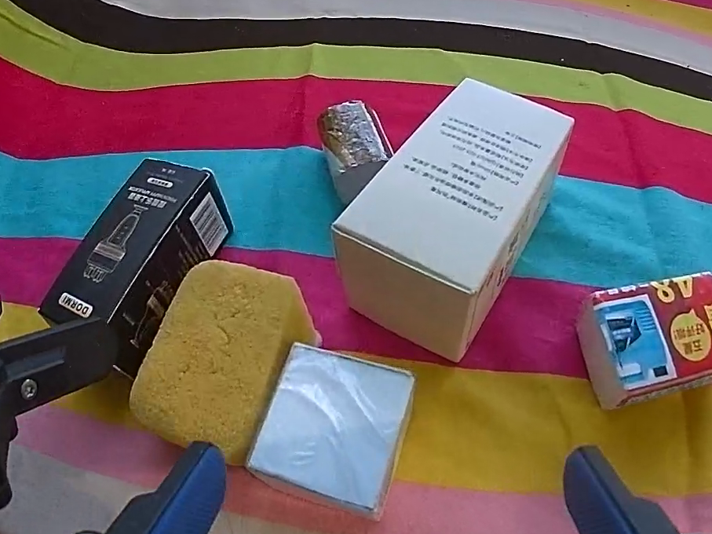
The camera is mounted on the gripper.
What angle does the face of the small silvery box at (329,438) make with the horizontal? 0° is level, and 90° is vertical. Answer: 1 deg
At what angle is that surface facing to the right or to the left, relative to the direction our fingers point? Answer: 0 deg
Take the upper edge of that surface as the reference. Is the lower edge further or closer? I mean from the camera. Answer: closer
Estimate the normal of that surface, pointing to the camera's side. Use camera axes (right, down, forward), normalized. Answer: [-0.07, -0.56, -0.82]
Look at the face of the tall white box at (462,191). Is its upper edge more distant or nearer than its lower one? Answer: more distant
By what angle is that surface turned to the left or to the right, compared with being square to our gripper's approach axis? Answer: left by 2 deg
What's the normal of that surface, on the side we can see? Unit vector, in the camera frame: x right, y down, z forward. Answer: [-0.10, -0.54, -0.83]
